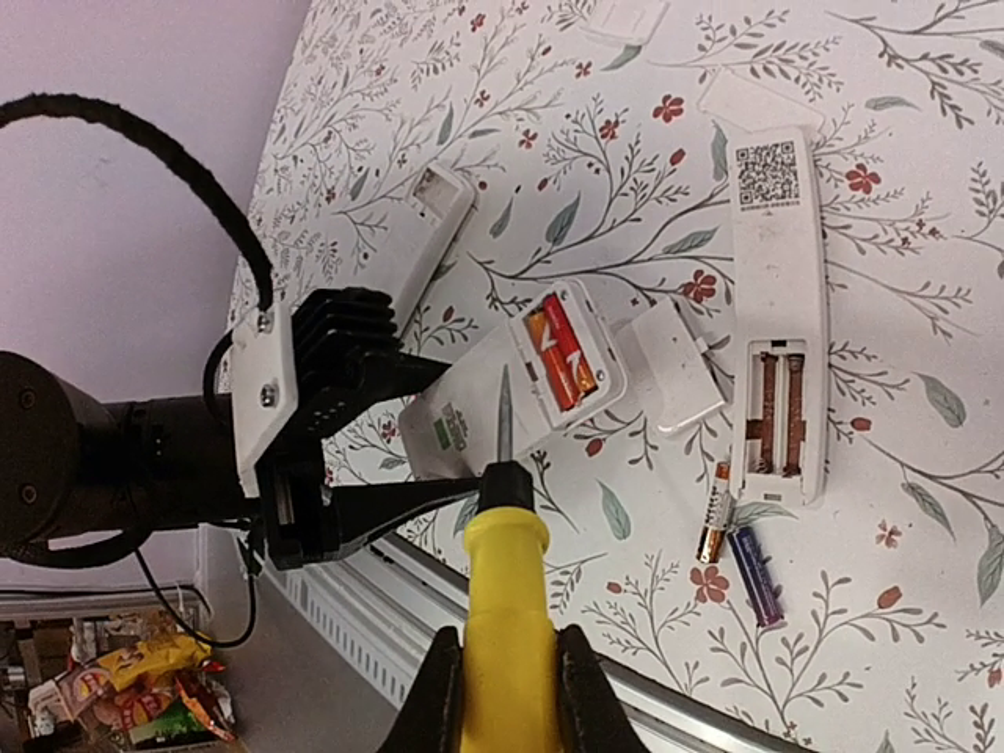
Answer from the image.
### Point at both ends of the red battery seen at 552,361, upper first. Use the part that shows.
532,314 and 572,408

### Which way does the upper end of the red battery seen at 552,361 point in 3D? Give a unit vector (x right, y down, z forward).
[-0.34, -0.88, 0.34]

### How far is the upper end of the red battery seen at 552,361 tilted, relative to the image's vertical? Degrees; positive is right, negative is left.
-23

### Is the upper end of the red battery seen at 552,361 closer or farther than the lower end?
farther

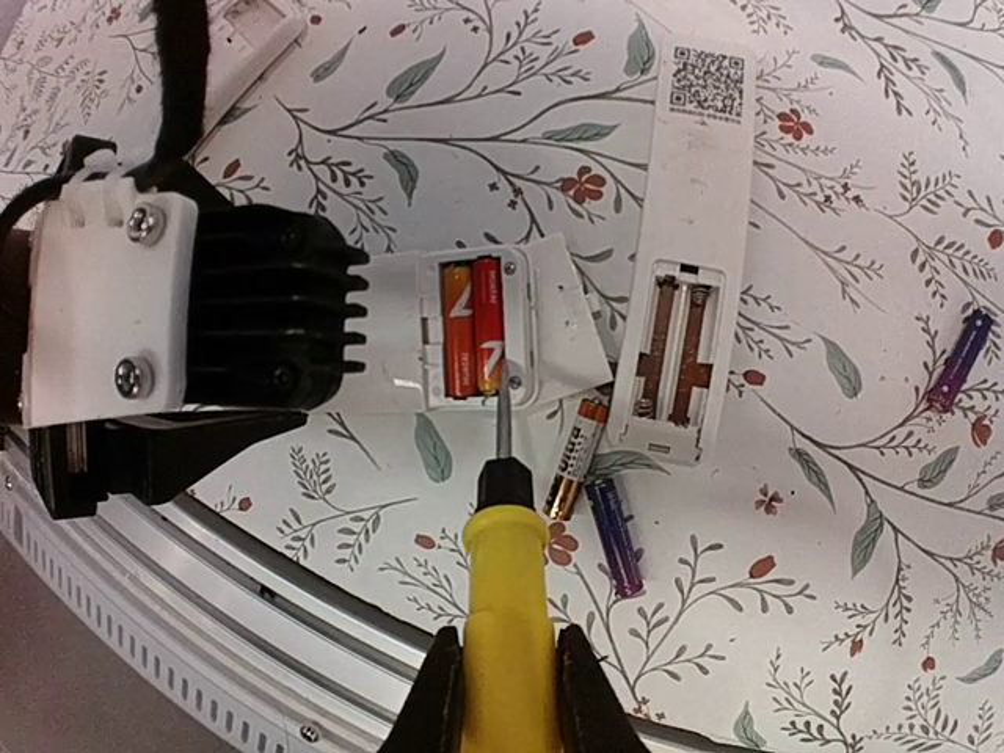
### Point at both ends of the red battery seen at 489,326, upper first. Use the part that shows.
487,257 and 491,394

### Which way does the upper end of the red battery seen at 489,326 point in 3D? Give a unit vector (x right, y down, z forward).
[-0.03, -1.00, -0.08]

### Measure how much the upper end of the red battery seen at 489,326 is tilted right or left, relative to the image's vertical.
left by 2 deg

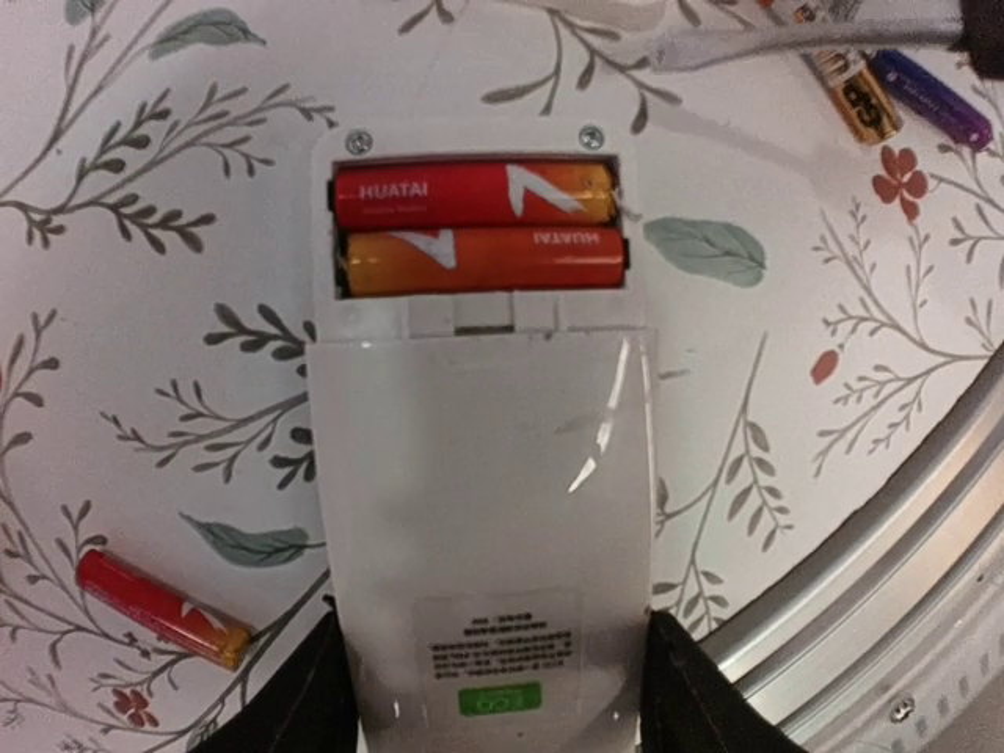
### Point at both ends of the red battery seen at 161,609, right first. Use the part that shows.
244,653 and 80,559

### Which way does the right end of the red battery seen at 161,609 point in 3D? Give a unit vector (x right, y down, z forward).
[0.91, 0.40, 0.11]

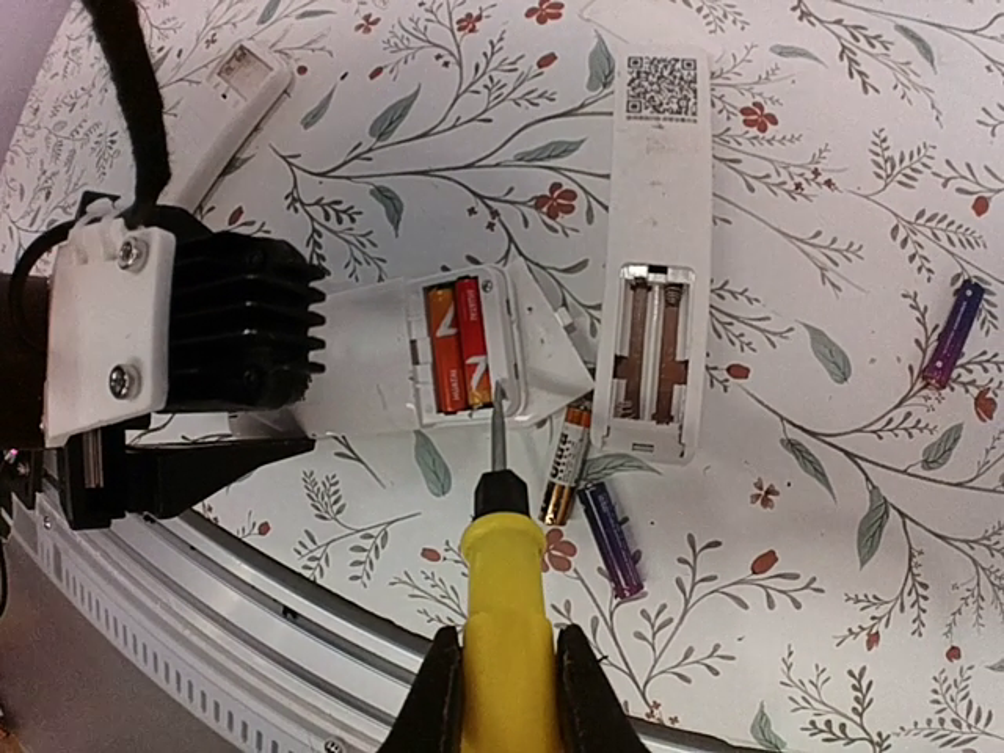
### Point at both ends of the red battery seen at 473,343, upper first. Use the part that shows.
465,278 and 481,407

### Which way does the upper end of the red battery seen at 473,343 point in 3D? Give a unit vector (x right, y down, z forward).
[-0.12, -0.99, 0.03]

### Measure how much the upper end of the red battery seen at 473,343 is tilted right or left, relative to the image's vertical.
left by 7 deg

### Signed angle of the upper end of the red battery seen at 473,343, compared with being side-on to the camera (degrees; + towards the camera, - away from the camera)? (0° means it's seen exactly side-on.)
-5

